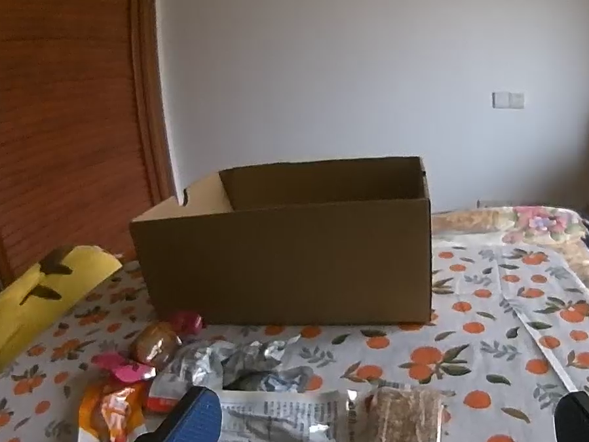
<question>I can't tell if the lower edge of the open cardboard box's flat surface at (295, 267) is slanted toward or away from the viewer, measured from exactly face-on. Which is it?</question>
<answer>away</answer>
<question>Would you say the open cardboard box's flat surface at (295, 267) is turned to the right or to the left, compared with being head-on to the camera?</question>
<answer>left</answer>
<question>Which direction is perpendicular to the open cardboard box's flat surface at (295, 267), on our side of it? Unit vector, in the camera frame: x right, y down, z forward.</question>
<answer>(-0.24, 0.35, -0.91)</answer>
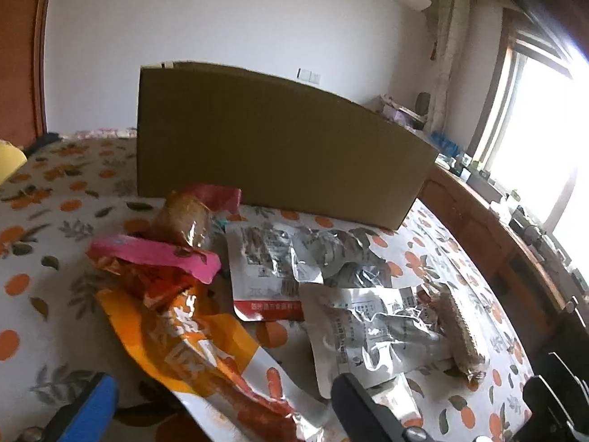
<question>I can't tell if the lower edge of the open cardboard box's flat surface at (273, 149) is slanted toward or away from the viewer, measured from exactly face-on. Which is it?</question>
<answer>away</answer>
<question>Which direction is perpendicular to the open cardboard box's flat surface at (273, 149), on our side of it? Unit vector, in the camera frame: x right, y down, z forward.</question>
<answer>(0.26, 0.60, -0.75)</answer>
